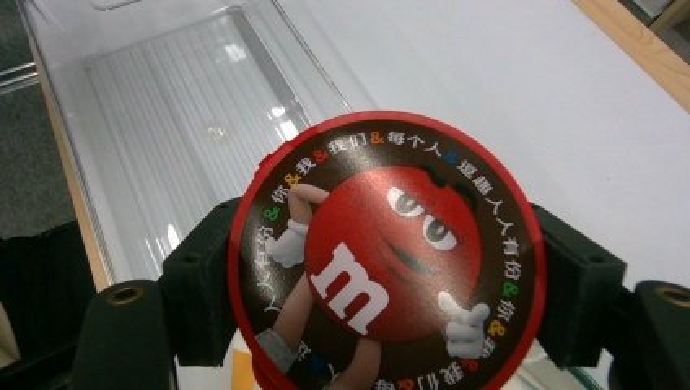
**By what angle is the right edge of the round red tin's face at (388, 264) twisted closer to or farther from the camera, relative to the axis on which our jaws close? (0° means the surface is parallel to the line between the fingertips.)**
Closer by 3 degrees

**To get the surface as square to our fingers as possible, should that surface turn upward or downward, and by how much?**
Turn it down by 28 degrees

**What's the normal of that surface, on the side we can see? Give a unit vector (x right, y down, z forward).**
[-0.04, -0.17, -0.98]

